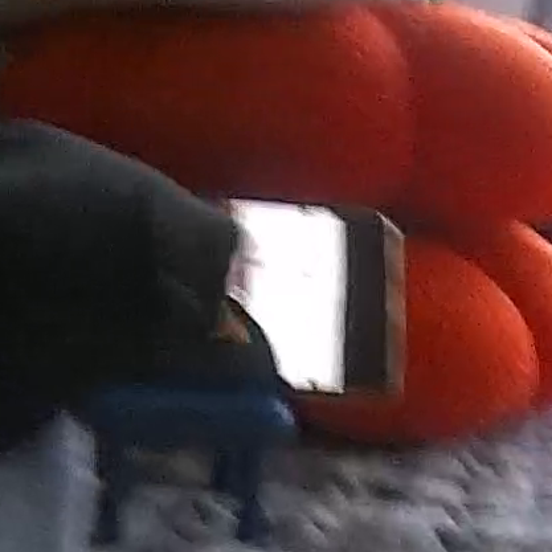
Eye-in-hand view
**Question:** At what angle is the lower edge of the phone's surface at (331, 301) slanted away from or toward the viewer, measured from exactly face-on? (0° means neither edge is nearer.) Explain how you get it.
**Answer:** Normal (right, down, forward): x=0.22, y=-0.23, z=-0.95
Result: toward by 12°

